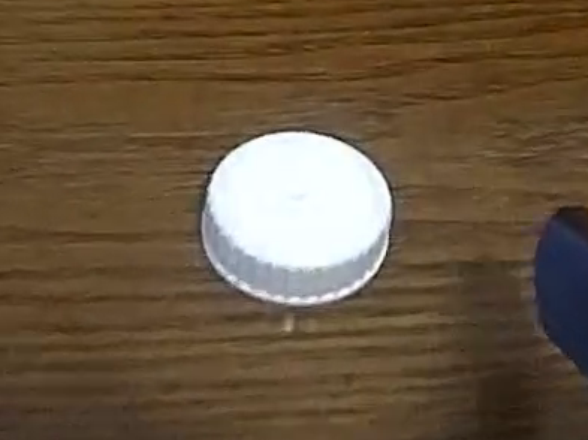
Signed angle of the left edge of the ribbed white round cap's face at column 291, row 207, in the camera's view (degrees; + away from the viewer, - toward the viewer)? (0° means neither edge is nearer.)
-4

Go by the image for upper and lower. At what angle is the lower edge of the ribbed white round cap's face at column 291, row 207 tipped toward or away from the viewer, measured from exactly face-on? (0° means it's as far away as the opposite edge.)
37 degrees toward the viewer

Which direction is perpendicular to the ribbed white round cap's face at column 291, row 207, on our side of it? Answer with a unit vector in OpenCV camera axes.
x=0.06, y=-0.59, z=-0.80

